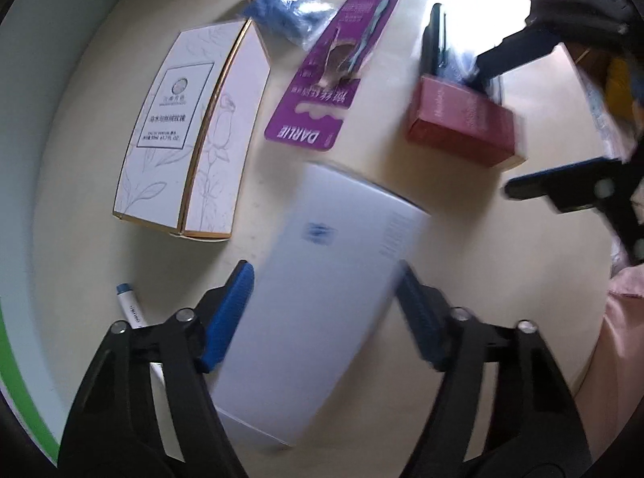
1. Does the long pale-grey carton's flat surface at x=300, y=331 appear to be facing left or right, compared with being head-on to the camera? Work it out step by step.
Normal (right, down, forward): x=-0.08, y=0.00, z=-1.00
Result: left
